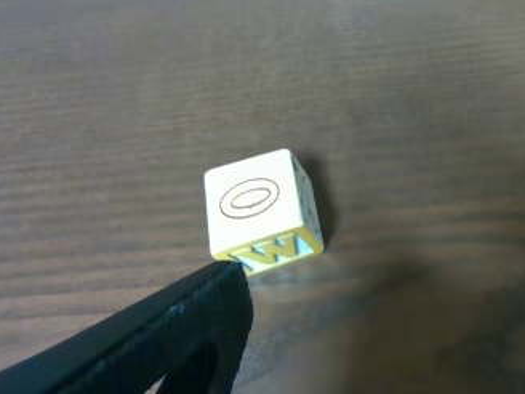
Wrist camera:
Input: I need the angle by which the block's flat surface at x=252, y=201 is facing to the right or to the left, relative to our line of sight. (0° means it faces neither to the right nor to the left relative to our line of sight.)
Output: 23° left
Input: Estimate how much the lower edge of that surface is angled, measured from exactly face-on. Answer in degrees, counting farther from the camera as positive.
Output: -22
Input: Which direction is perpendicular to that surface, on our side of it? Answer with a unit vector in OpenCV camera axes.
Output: [-0.35, -0.35, -0.87]
